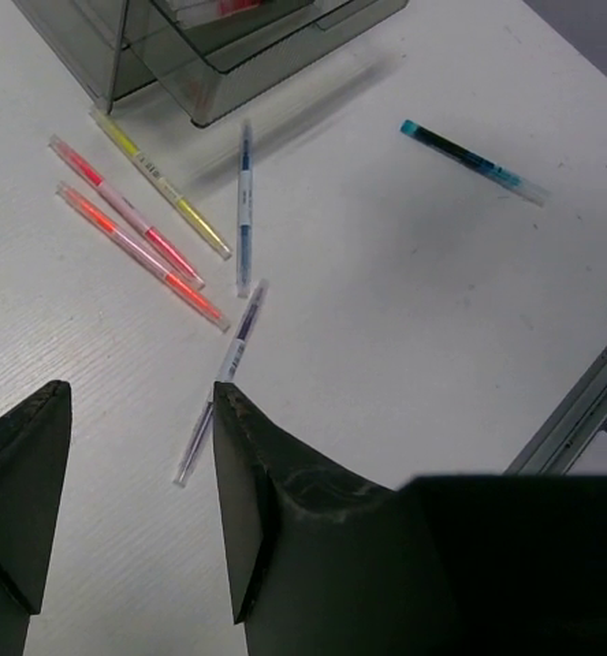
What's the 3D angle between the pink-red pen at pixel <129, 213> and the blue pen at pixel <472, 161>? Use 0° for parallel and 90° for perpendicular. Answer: 21°
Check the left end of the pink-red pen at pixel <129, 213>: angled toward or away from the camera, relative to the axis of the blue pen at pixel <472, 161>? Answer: away from the camera
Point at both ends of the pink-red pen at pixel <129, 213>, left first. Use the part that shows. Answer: <51, 137> and <203, 285>
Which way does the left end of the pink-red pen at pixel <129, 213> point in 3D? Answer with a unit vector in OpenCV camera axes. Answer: x=-0.71, y=-0.70, z=-0.08
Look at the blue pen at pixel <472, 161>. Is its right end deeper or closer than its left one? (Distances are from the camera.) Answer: deeper
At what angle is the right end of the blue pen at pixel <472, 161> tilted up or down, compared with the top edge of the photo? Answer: 27° down
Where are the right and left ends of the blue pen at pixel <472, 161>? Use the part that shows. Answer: <547, 200> and <402, 125>
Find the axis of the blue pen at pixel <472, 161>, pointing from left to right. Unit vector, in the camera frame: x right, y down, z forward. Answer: x=0.86, y=0.43, z=0.28
